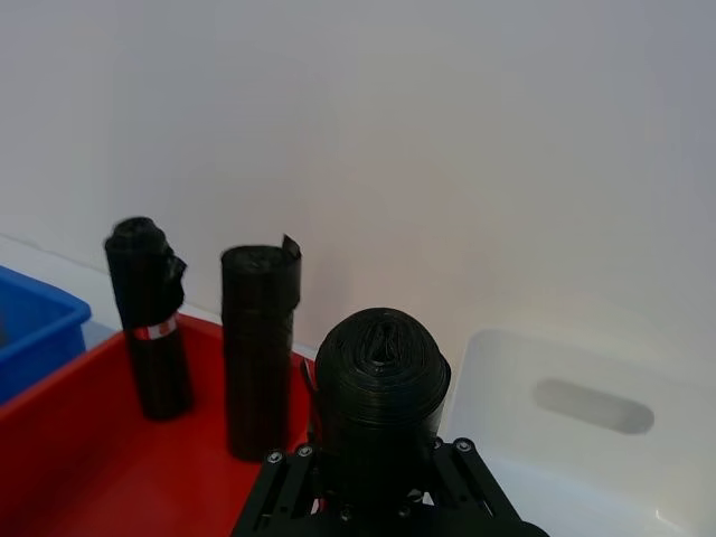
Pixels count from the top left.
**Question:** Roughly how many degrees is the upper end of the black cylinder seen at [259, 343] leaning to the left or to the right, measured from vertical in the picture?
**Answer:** 2 degrees to the right

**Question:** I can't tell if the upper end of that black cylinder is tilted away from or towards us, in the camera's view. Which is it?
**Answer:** towards us

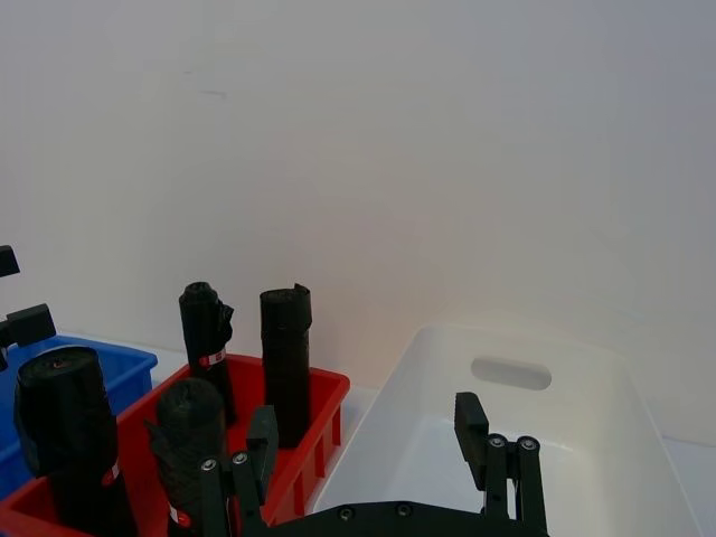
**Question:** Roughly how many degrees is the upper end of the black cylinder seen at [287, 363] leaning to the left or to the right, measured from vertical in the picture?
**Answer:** 2 degrees to the left

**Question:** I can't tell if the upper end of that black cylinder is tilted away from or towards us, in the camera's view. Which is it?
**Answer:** towards us

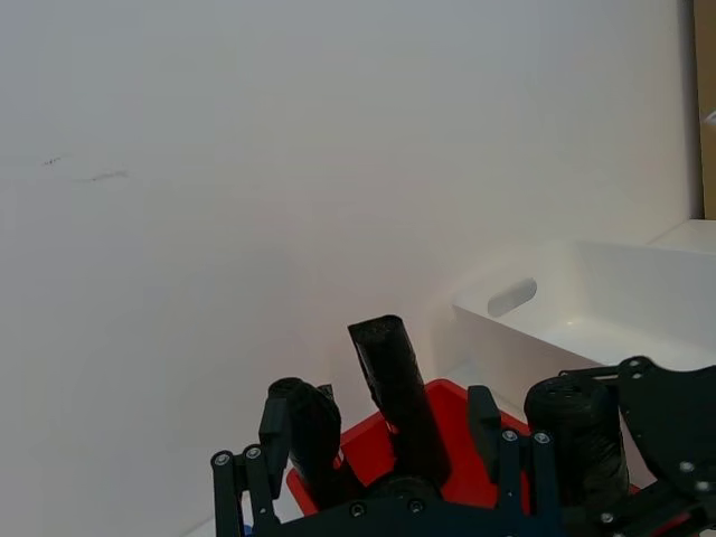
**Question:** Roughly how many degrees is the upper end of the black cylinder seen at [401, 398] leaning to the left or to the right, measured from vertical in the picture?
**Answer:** 20 degrees to the left

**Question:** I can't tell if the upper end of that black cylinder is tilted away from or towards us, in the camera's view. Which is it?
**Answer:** towards us

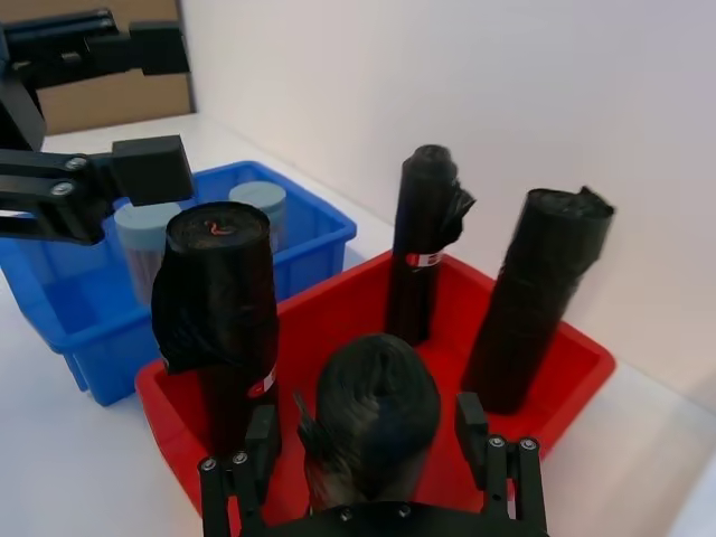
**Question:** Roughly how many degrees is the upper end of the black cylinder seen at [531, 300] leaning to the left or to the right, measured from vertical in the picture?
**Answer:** 22 degrees to the right

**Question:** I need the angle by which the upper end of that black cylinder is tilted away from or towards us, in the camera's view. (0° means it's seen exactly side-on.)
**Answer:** 35 degrees towards us

